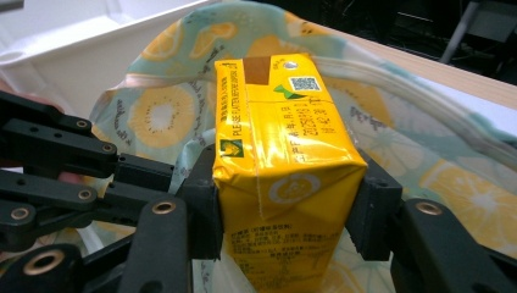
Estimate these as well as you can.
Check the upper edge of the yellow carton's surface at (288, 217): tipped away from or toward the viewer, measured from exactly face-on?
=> toward
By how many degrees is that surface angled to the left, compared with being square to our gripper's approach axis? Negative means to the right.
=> -5
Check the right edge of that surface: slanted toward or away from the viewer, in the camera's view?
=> away
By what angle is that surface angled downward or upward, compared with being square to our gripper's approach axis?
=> down by 16°
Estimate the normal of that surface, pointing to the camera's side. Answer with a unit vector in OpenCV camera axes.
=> [0.09, 0.56, -0.82]
